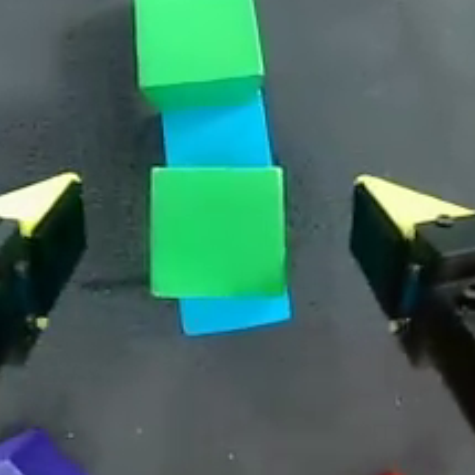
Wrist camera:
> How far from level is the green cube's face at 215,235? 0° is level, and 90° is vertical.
2 deg
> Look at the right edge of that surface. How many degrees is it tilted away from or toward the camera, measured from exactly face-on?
0 deg
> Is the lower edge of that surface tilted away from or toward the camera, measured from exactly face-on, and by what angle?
Away by 5 deg
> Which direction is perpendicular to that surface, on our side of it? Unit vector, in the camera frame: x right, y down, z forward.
(0.05, 0.08, -1.00)
